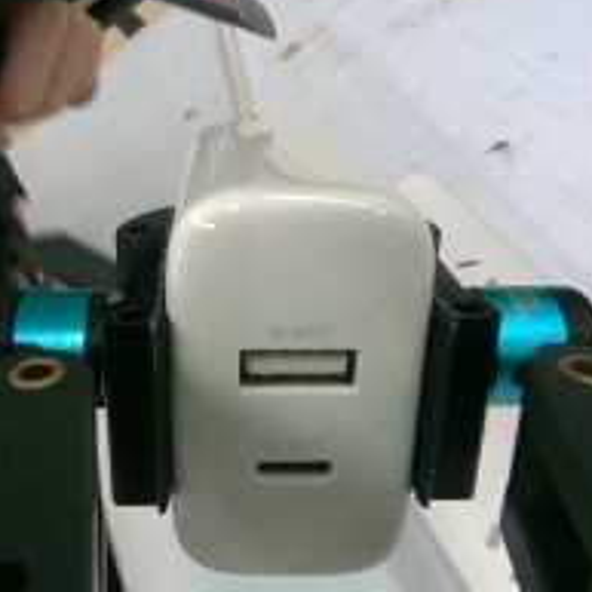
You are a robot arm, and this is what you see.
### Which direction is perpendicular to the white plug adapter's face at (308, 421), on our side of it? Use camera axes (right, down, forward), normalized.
(0.10, 0.38, -0.92)

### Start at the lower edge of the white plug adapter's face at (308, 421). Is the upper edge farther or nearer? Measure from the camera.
nearer

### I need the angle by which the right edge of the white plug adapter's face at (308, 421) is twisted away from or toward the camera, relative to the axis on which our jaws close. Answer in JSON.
{"direction": "toward", "degrees": 2}

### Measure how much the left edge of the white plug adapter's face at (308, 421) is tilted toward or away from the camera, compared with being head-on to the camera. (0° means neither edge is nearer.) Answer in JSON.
{"direction": "toward", "degrees": 8}

